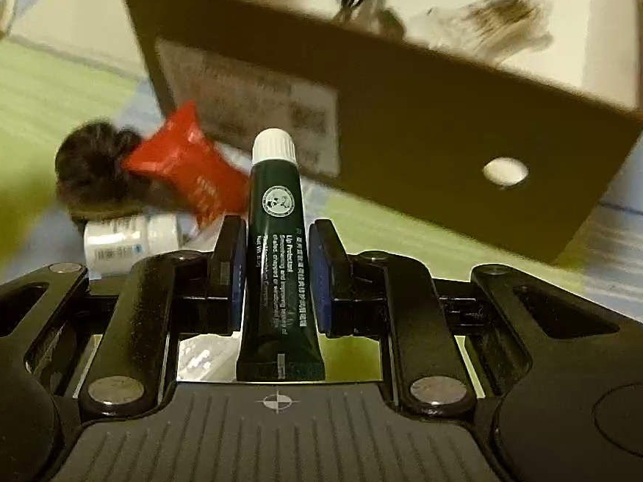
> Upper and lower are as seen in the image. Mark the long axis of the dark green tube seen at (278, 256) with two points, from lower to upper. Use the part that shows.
(283, 383) and (274, 128)
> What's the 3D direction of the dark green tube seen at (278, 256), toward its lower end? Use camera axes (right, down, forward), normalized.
[0.09, 0.73, -0.68]
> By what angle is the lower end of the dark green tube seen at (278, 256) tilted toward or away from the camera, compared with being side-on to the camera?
toward by 44°
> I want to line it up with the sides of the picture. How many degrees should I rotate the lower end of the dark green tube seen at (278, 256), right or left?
turn it left by 2°
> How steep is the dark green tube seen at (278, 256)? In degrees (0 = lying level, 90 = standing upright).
16°
